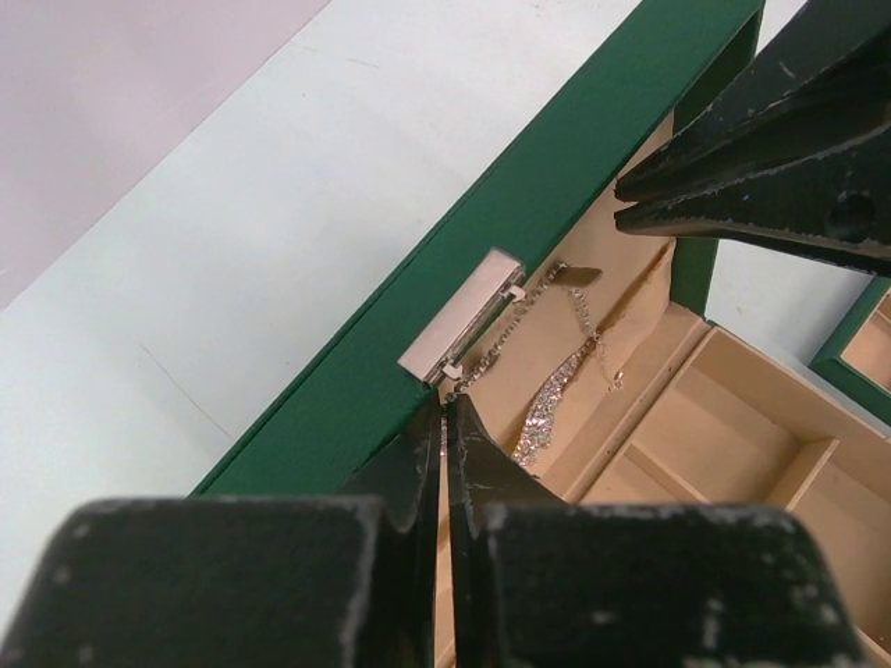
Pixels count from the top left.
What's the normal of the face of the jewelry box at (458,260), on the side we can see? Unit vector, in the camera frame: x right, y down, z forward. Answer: [-0.23, -0.44, -0.87]
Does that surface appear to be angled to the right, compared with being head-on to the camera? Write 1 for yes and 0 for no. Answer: 0
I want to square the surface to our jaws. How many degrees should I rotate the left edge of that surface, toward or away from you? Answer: turn it 13° toward me
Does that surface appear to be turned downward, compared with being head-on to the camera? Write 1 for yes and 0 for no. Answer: 0
